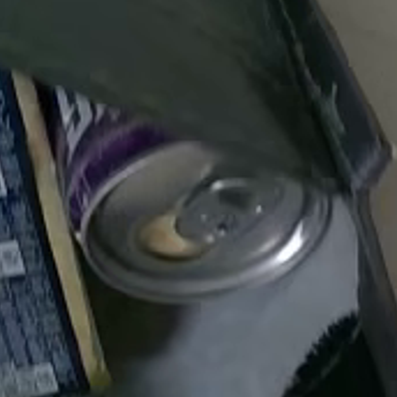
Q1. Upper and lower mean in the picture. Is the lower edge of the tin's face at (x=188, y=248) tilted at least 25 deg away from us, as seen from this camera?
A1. yes

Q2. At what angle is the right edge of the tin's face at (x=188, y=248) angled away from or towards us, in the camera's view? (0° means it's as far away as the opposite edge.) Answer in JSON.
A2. {"direction": "away", "degrees": 13}

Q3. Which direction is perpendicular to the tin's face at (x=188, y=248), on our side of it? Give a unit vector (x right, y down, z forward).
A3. [0.16, 0.68, -0.71]

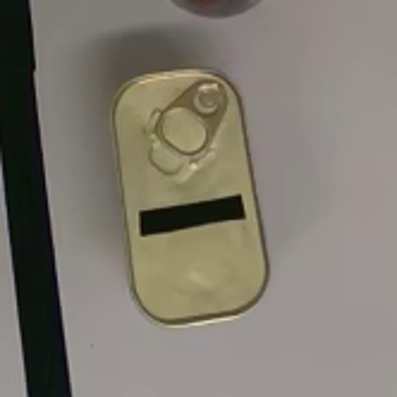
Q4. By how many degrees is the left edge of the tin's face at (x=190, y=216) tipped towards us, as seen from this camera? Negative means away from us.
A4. 4

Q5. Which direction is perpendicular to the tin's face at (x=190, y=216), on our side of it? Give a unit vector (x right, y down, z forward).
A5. [0.07, -0.12, -0.99]

